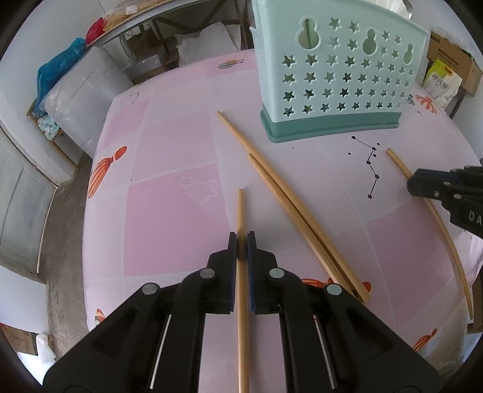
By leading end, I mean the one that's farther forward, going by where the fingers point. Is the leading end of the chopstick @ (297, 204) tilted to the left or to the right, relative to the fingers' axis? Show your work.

Ends: upper (217, 111); lower (367, 301)
Axis, lower to upper (right, down, forward): x=-0.48, y=-0.73, z=0.49
Fingers: x=-0.01, y=-0.29, z=0.96
Result: left

